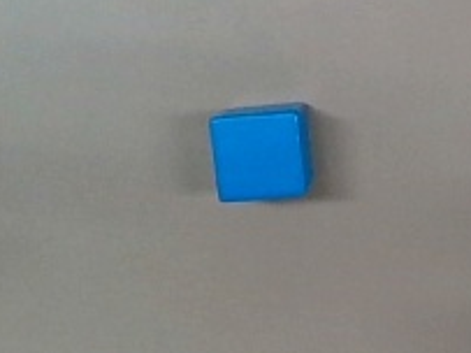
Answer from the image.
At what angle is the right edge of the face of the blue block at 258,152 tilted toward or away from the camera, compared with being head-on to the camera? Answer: Toward by 8 degrees.
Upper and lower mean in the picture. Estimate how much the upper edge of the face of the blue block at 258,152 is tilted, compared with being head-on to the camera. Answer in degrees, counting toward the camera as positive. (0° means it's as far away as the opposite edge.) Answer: 6
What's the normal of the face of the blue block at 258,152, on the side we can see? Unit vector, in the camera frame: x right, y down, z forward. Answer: x=-0.16, y=0.14, z=-0.98
